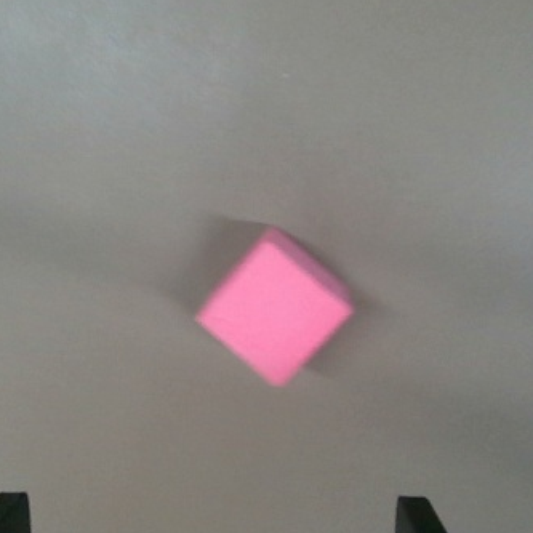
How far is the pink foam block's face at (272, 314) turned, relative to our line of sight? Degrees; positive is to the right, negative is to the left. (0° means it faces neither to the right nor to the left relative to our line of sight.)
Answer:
-3
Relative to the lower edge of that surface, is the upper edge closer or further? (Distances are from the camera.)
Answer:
Closer
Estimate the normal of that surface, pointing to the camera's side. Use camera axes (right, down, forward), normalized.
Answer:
[-0.06, 0.19, -0.98]
